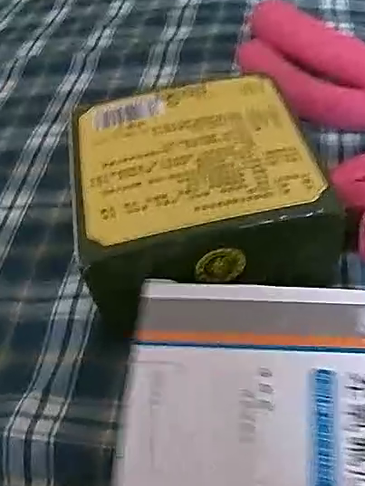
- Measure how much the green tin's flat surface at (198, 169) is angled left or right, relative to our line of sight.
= 8 degrees left
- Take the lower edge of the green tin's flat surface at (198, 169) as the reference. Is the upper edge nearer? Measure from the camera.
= no
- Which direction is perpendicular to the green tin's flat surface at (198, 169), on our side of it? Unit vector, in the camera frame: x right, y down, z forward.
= (-0.12, -0.64, -0.76)
